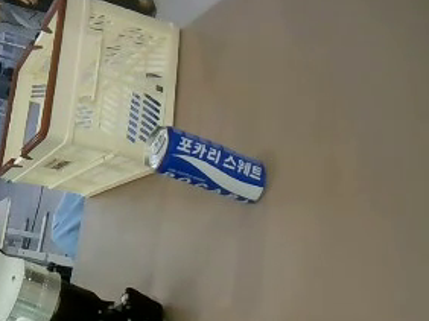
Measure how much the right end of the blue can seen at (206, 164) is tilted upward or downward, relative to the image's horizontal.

Down by 19°.

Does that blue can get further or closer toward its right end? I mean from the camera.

Further.

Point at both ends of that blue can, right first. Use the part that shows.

(264, 185) and (146, 145)

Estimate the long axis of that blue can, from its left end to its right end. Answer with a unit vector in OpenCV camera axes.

(0.86, 0.27, 0.44)

